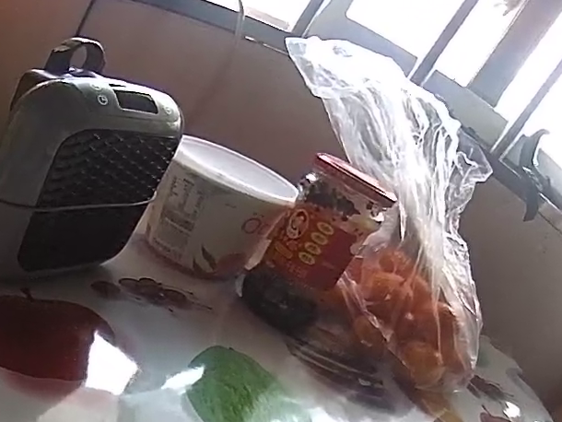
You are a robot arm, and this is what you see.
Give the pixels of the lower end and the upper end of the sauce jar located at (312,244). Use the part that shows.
(263,319) and (362,171)
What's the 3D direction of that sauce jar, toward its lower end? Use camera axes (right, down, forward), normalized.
x=-0.49, y=0.84, z=0.25
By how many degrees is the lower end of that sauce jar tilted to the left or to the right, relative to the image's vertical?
left by 34 deg
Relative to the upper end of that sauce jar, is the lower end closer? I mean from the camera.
no
